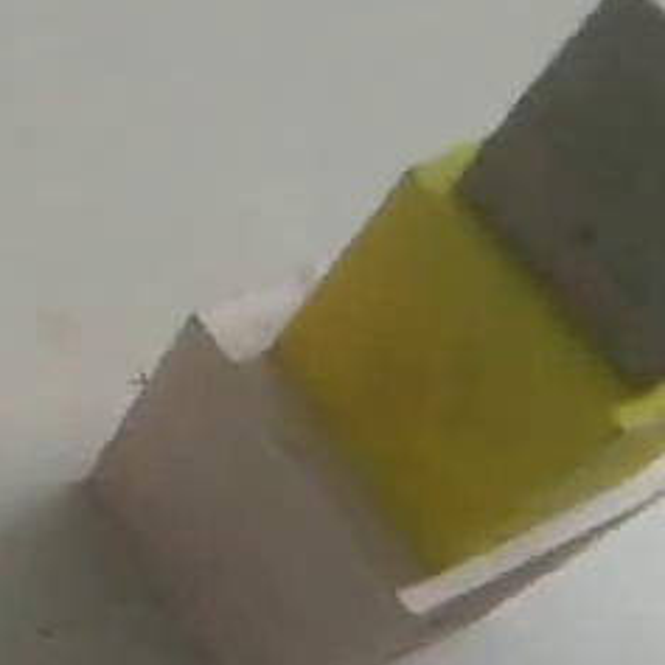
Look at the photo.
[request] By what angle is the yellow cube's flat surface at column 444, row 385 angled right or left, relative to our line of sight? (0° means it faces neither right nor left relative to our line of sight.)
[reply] 45° left
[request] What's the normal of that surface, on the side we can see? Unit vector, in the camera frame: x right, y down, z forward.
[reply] (-0.71, 0.29, -0.64)
